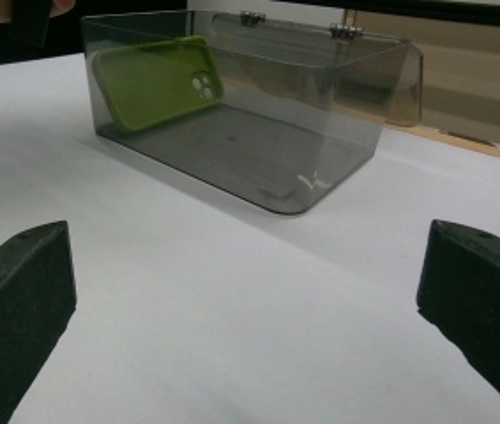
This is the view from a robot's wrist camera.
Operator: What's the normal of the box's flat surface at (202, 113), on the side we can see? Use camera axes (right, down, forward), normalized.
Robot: [-0.57, 0.42, -0.71]
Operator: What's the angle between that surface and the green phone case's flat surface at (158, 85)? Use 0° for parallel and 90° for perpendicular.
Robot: 1 degree
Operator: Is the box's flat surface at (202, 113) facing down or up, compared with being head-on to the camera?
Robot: down
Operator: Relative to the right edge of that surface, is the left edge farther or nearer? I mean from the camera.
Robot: farther
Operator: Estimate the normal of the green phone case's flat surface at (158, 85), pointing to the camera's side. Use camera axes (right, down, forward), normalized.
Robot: [-0.58, 0.42, -0.70]
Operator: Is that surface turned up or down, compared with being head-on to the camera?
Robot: down
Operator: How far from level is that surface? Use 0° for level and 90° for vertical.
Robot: 88 degrees
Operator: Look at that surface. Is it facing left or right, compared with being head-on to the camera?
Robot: left
